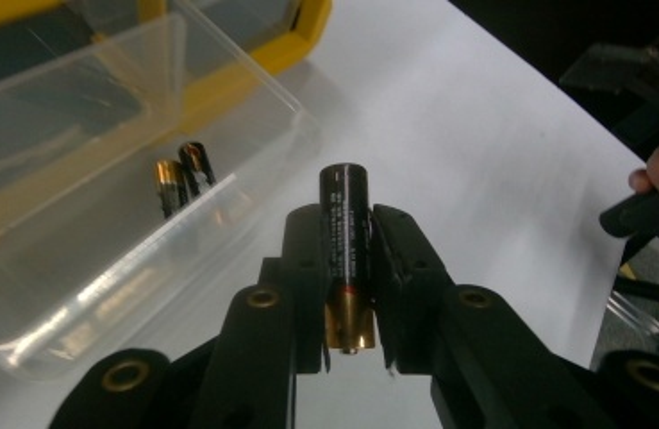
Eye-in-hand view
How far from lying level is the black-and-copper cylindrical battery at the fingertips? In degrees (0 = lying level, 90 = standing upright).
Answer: 4 degrees
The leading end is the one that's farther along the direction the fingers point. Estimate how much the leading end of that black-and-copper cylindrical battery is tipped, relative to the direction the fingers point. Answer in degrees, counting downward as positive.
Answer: -50
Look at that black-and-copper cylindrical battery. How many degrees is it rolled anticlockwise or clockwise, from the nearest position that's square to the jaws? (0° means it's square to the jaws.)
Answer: 2 degrees anticlockwise
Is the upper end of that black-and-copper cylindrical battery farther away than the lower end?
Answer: yep
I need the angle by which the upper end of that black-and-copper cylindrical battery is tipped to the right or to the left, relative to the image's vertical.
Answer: 4 degrees left
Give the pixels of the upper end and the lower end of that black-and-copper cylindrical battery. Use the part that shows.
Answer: (341,164) and (354,353)
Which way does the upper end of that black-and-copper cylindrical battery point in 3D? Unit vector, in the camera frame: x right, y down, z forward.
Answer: [-0.05, -0.93, 0.37]
